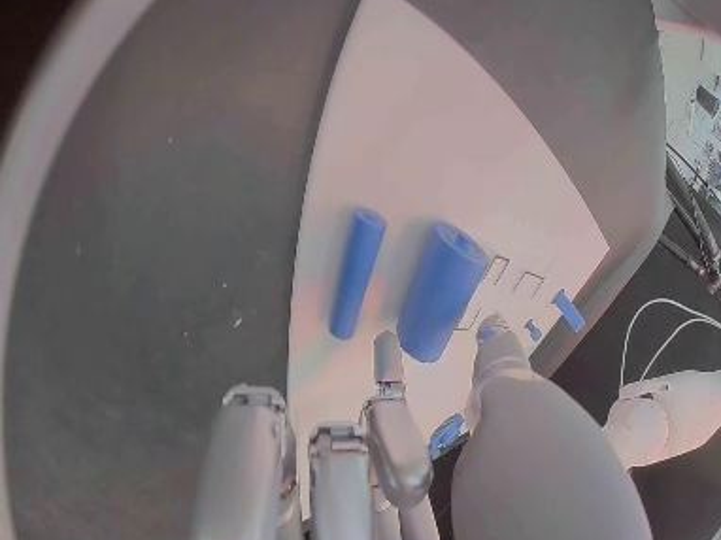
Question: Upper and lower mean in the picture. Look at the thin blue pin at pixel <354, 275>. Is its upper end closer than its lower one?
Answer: Yes.

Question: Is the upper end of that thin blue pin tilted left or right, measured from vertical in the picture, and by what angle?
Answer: Right by 16°.

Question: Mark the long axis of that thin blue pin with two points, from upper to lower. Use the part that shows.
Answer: <373, 212> and <338, 338>

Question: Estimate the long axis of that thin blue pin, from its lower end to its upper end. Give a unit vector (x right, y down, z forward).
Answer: (0.30, -0.85, -0.44)

